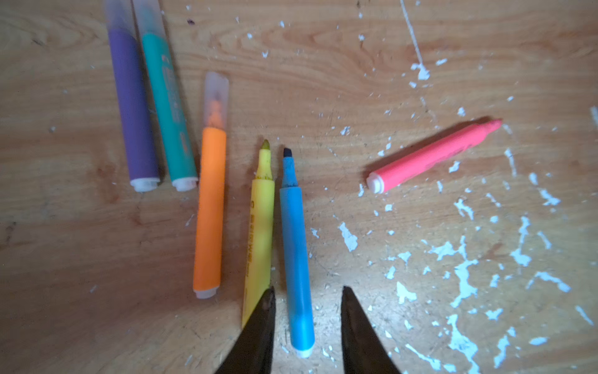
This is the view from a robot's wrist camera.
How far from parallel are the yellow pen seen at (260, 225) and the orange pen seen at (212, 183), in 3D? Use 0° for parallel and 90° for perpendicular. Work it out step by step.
Ends: lower (252, 326); upper (267, 140)
Axis, upper to lower (right, down, forward): [-0.07, 0.99, -0.09]
Other ends: upper (218, 73); lower (206, 298)
Other axis, lower to upper: [0.00, -0.99, 0.11]
Result: 4°
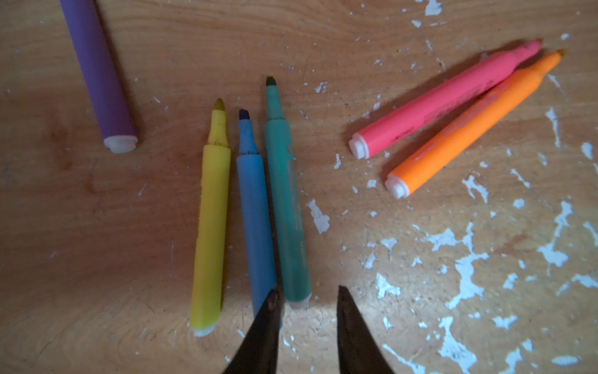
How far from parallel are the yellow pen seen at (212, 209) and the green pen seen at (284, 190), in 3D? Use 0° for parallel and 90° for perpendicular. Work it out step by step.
Ends: upper (220, 99); lower (204, 336)
Axis, lower to upper (right, down, forward): [0.07, -1.00, -0.01]
Other ends: upper (270, 76); lower (299, 309)
Other axis, lower to upper: [-0.14, -0.99, 0.01]
Result: 12°
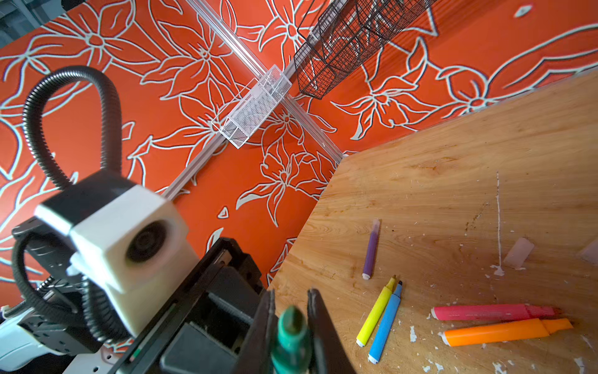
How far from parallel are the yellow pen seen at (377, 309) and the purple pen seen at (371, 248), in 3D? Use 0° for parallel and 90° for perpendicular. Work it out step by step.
Ends: upper (395, 275); lower (358, 345)
Axis, lower to upper (right, down, forward): [0.59, -0.78, 0.22]
Other ends: upper (377, 218); lower (365, 279)
Other axis, lower to upper: [0.39, -0.69, 0.61]
Result: 25°
